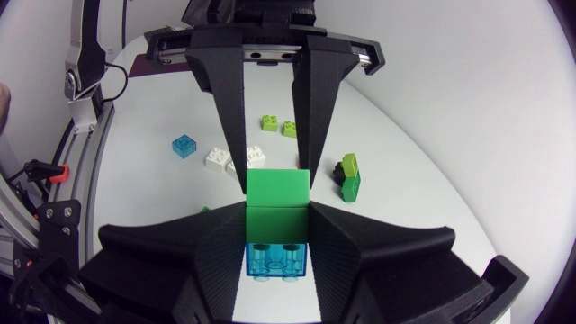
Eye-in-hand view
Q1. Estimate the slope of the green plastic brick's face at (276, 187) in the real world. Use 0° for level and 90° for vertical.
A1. 39°

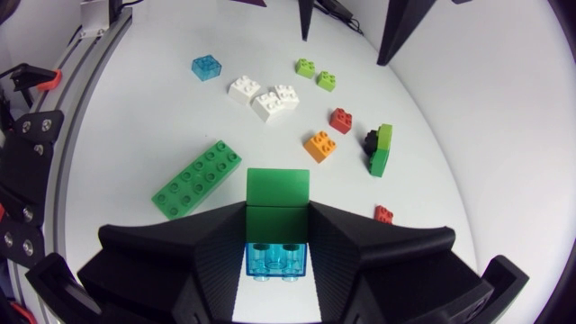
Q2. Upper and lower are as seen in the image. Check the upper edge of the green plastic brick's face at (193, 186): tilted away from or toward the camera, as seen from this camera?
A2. away

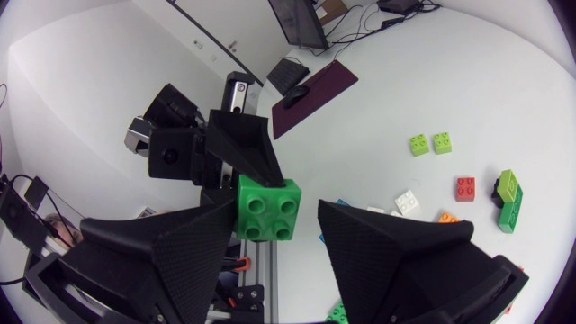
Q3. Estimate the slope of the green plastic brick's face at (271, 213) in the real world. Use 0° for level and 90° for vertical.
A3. 68°

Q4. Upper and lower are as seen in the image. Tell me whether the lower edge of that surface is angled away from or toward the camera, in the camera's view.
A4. away

